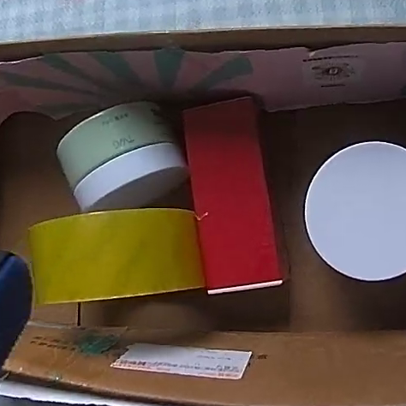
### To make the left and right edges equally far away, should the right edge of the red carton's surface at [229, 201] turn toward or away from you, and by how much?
Turn it 14 deg away from me.

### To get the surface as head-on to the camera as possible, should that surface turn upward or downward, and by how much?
Turn it 5 deg down.

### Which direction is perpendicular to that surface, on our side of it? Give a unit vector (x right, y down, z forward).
[-0.28, -0.08, -0.96]

